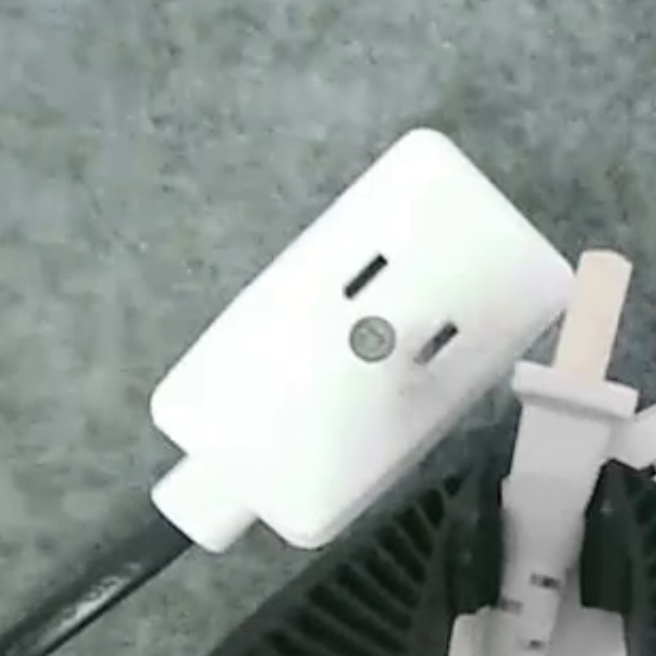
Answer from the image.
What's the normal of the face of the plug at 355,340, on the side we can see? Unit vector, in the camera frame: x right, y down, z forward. x=-0.13, y=0.03, z=-0.99
